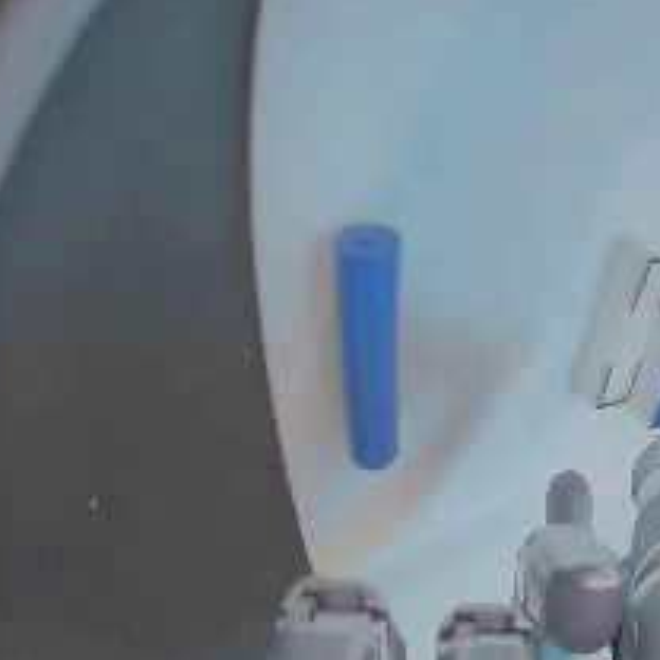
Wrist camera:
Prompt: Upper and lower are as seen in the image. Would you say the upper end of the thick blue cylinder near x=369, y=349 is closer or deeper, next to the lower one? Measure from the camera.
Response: closer

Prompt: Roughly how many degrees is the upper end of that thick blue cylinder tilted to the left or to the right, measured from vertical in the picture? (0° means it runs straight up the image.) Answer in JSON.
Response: {"direction": "left", "degrees": 2}

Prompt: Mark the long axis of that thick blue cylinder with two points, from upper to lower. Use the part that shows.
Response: x=370, y=225 and x=376, y=468

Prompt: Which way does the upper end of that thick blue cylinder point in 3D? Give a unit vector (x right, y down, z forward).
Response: [-0.10, -0.87, -0.49]

